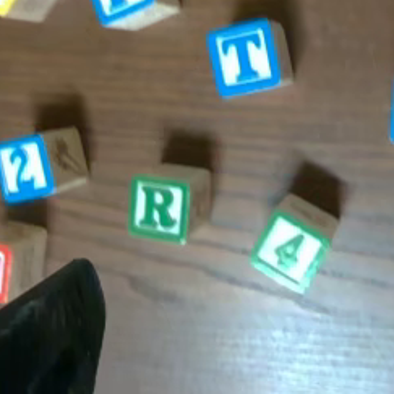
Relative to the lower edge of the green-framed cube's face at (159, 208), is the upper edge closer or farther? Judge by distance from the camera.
Closer
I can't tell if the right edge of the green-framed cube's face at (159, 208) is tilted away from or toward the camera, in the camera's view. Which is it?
Toward
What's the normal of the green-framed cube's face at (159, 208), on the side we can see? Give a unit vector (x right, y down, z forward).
[-0.37, 0.23, -0.90]
